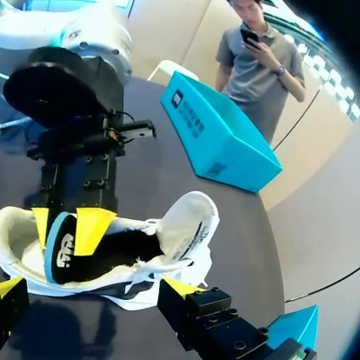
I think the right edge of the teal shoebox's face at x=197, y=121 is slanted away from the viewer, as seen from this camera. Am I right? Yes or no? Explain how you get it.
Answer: Normal (right, down, forward): x=-0.80, y=-0.15, z=-0.59
Result: No
